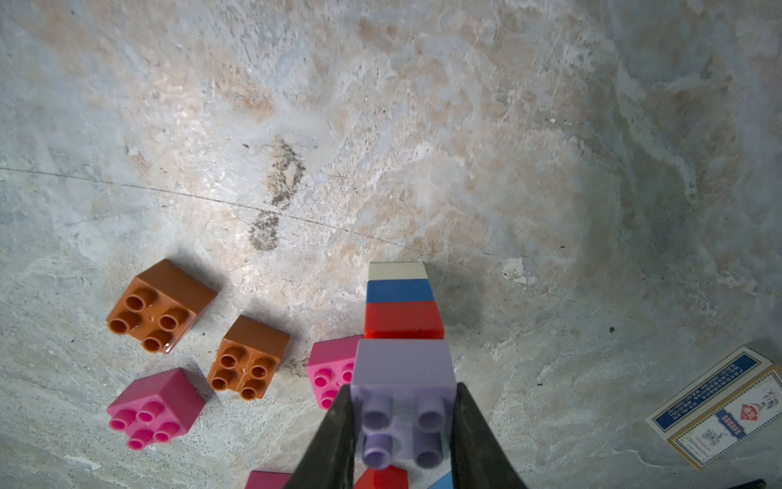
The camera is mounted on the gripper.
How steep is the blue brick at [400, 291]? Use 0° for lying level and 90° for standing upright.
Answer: 0°
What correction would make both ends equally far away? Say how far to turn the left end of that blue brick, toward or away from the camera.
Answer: turn it 4° away from the camera
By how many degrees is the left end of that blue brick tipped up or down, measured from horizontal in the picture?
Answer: 2° down
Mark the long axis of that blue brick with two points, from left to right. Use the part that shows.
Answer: [366, 292] and [433, 289]
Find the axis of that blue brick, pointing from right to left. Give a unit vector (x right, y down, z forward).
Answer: [-1.00, 0.03, -0.04]
